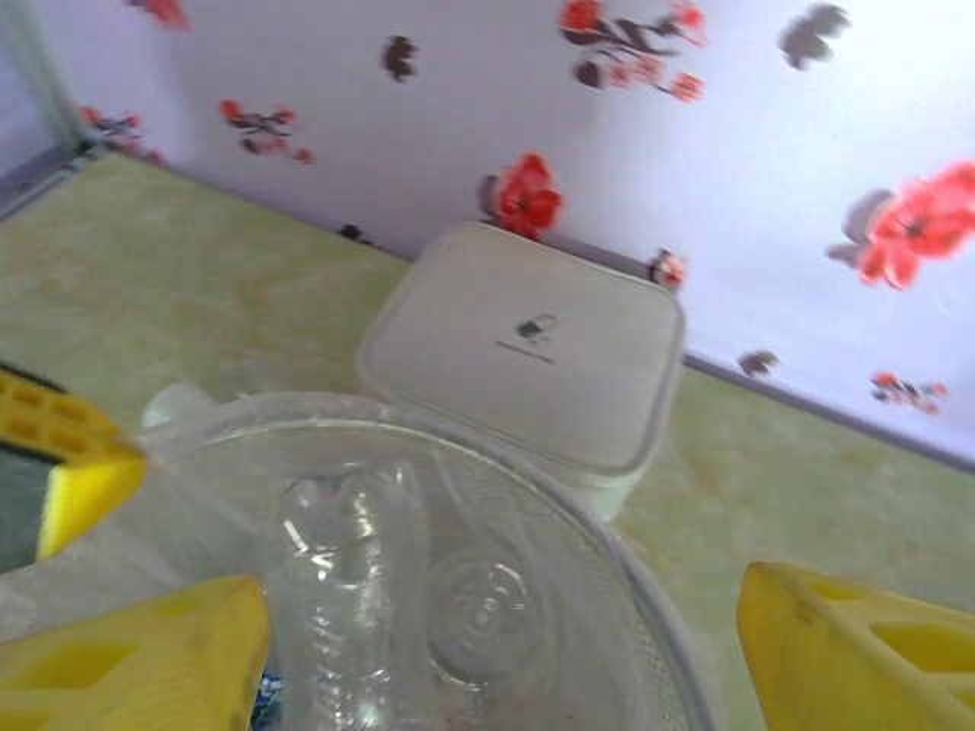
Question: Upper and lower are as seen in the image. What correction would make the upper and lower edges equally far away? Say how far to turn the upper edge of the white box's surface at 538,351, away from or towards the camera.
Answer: Turn it 38° towards the camera

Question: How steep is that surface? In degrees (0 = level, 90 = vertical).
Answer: 1°

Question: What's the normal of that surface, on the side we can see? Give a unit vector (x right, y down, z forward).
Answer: (0.09, -0.58, -0.81)

